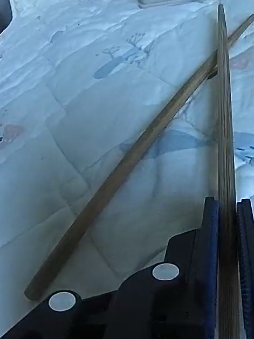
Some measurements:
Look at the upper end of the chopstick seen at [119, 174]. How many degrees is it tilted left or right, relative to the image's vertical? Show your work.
Ends: upper [218, 53]; lower [28, 299]
Result: right by 38 degrees
